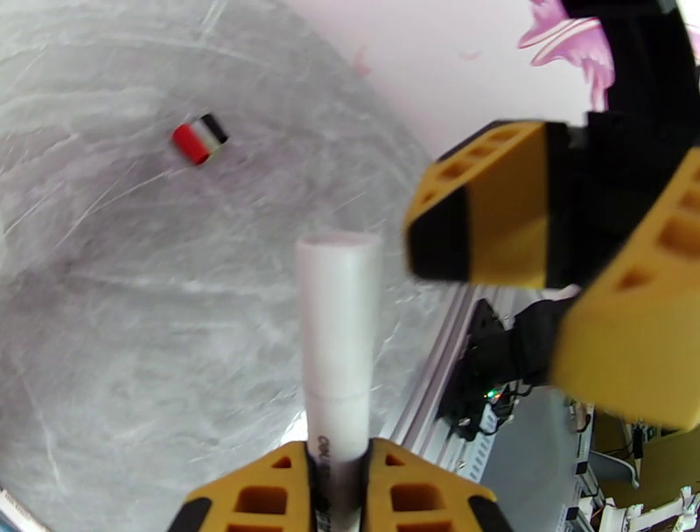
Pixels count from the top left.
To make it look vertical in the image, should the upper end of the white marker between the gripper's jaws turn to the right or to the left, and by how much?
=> turn it 1 degree left
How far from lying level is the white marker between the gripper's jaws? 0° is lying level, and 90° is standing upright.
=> 33 degrees
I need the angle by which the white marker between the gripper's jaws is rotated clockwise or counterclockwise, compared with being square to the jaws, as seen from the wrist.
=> 1 degree CW
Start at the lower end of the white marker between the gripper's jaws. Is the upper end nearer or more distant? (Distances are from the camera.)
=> nearer
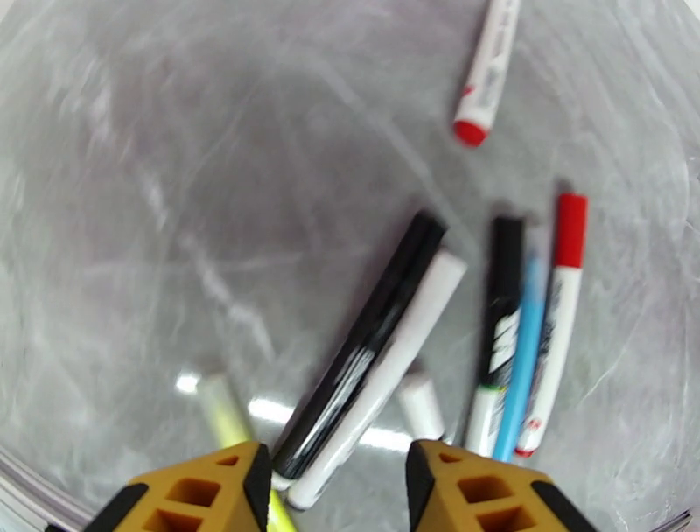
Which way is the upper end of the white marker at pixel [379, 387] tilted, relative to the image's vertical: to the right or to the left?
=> right
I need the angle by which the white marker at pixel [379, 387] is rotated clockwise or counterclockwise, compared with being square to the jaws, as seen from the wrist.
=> 33 degrees CW
